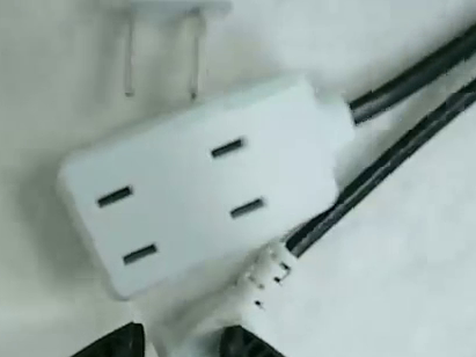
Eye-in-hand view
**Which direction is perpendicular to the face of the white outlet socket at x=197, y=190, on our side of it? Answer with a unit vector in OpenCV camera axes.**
[0.14, 0.22, -0.97]

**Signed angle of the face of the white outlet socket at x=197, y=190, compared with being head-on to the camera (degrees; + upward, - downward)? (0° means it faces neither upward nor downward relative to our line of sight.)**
-14

